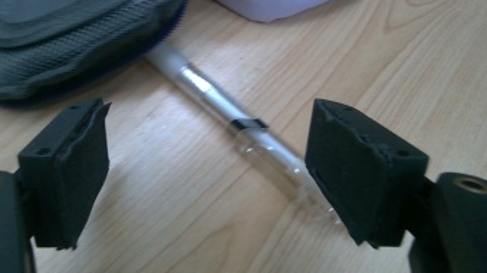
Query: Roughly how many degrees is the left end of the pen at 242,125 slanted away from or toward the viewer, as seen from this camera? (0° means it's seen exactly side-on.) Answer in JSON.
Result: {"direction": "away", "degrees": 3}
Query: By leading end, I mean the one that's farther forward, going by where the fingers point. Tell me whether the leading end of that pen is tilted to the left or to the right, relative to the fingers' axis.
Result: left
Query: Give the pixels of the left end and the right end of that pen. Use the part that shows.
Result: 153,46 and 339,212
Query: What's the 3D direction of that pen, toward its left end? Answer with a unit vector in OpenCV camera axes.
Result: (-0.74, -0.67, 0.02)
